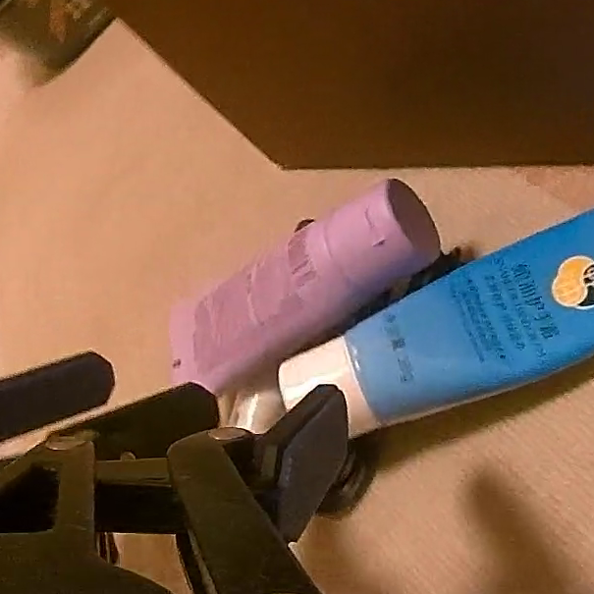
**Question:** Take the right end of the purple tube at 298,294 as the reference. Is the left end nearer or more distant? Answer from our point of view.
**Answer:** More distant

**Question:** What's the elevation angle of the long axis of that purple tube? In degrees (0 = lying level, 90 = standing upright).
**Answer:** 11°

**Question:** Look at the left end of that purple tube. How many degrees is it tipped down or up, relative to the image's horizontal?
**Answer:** 32° down

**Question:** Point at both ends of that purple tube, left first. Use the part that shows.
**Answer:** 169,376 and 429,213

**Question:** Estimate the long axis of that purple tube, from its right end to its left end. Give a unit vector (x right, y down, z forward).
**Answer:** [-0.66, 0.41, 0.63]

